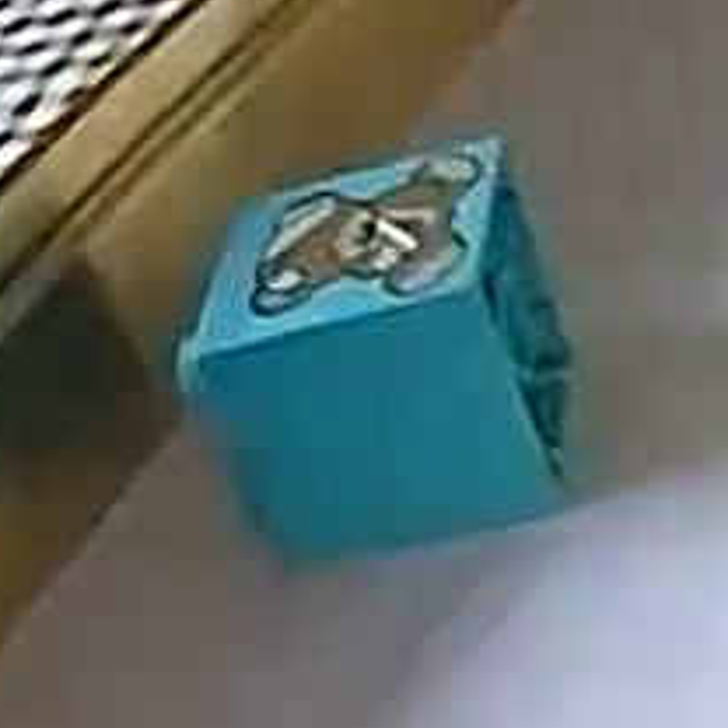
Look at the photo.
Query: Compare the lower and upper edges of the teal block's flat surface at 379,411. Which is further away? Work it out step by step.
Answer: Normal (right, down, forward): [-0.20, 0.54, -0.82]
Result: lower
